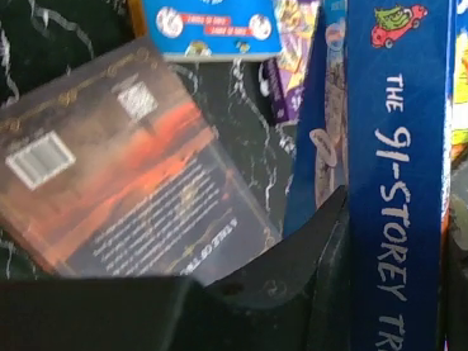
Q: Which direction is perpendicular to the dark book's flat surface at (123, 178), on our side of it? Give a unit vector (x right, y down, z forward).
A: (0.58, -0.08, -0.81)
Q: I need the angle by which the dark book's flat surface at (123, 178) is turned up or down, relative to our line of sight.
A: up by 4°
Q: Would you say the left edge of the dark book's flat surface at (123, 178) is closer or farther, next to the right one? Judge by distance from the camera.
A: closer
